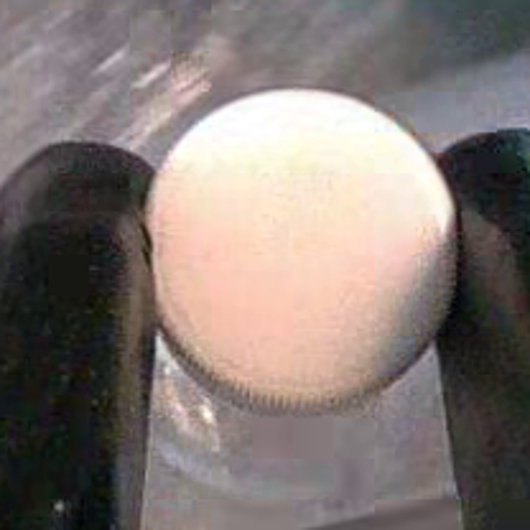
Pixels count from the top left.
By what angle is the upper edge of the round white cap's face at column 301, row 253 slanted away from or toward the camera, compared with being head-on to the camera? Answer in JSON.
{"direction": "away", "degrees": 11}
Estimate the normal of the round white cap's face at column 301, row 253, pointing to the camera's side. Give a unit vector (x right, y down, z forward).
x=-0.01, y=-0.18, z=-0.98
